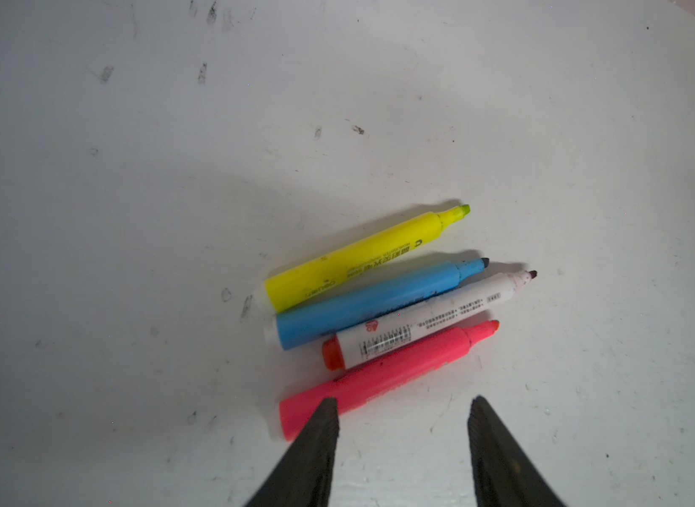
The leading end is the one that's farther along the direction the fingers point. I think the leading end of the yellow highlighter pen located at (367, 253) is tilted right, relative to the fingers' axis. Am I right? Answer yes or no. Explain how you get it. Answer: Ends: right (469, 207); left (255, 303)
Axis, left to right (right, down, forward): [0.91, -0.37, 0.19]
Fingers: [0.15, -0.47, 0.87]
Result: Yes
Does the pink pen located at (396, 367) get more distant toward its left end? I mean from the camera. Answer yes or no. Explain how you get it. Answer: Ends: left (280, 416); right (499, 323)
Axis, right to left (right, down, forward): [-0.96, 0.24, -0.16]
Result: No
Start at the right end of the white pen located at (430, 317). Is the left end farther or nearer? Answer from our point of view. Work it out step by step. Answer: Ends: left (324, 361); right (536, 272)
Axis, right to left (right, down, forward): [-0.95, 0.26, -0.17]
Result: Nearer
